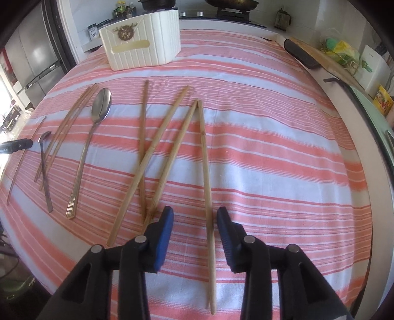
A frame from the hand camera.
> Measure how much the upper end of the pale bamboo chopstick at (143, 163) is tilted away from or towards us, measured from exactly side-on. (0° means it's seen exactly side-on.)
away by 30°
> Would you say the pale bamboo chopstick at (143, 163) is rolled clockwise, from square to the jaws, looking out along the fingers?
yes
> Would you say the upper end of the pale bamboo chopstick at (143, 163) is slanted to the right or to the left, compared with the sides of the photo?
right
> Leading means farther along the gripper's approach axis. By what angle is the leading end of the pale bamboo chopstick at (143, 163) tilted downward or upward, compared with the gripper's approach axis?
up by 48°
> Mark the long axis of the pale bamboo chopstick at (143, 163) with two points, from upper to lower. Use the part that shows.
(188, 86) and (110, 246)
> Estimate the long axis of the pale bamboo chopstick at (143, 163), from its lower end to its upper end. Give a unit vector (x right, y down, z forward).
[0.28, -0.82, 0.49]
